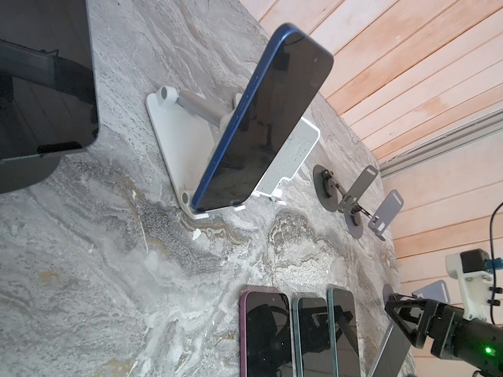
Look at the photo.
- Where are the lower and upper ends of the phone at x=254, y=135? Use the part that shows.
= x=208, y=217 and x=311, y=35
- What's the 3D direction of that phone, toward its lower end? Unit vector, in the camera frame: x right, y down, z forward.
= x=-0.50, y=0.71, z=0.50
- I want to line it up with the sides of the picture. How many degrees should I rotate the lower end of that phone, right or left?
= Turn it 29° right
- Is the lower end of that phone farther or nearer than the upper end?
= Farther
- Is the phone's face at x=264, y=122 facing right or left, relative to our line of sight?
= Right
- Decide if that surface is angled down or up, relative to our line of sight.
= Down
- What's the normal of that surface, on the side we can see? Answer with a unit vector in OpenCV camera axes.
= x=0.58, y=0.70, z=-0.42
